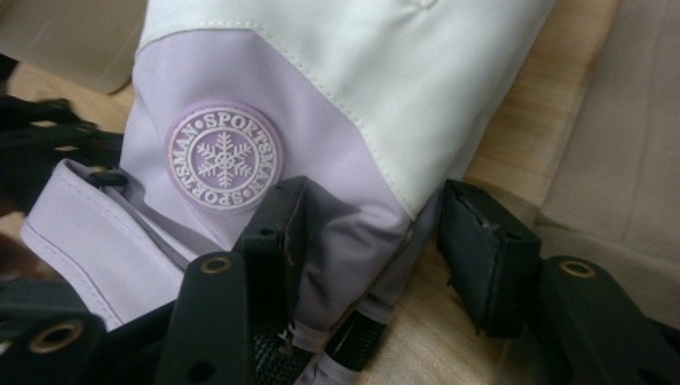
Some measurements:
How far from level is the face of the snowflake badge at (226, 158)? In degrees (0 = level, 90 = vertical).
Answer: 46 degrees
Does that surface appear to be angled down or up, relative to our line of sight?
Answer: Down
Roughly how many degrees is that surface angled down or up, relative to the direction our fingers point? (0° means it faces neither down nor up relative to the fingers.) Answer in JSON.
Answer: {"direction": "up", "degrees": 3}
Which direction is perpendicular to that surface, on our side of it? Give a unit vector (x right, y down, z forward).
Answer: [0.09, 0.26, -0.96]
